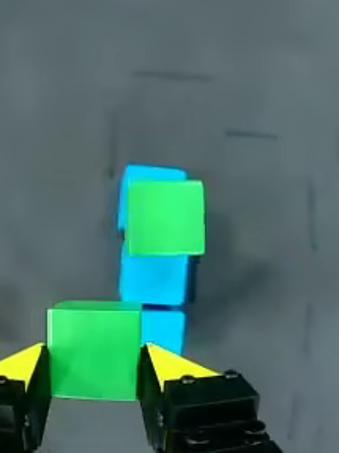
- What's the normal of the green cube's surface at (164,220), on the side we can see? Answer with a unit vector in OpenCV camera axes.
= (0.19, -0.04, -0.98)
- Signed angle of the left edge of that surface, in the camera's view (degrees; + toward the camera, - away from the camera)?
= 10
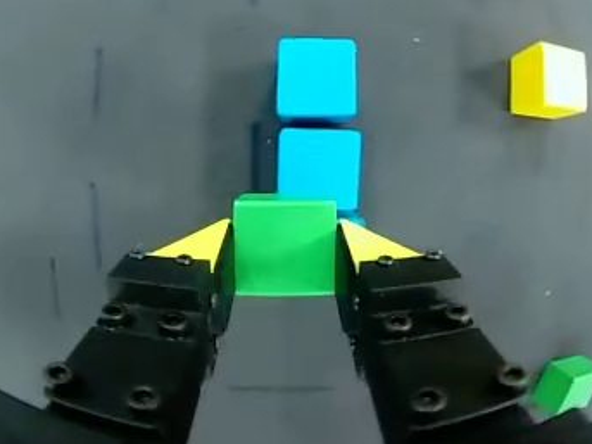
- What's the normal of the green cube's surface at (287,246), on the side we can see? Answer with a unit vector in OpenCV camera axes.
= (0.04, 0.12, -0.99)
